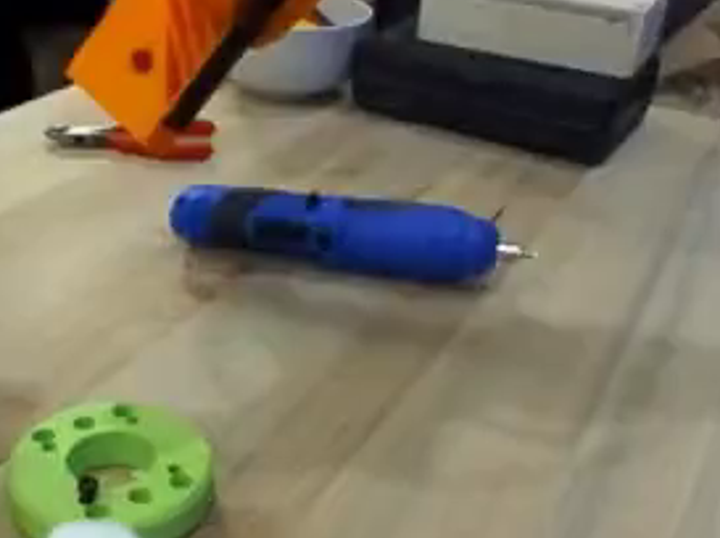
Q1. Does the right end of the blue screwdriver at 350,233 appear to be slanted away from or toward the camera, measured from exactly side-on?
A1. toward

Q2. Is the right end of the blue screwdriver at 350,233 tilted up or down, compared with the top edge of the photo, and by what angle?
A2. 7 deg down

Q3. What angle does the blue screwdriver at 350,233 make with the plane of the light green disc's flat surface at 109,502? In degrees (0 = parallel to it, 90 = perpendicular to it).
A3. 2 deg

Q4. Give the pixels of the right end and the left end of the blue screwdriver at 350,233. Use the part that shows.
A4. 531,256 and 170,210

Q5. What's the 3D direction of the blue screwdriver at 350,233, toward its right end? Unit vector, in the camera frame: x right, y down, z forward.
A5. (0.98, 0.14, -0.15)

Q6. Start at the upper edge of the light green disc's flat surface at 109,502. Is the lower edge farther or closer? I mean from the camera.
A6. closer

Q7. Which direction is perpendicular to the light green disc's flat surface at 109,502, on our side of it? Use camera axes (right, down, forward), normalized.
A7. (0.09, -0.89, -0.46)

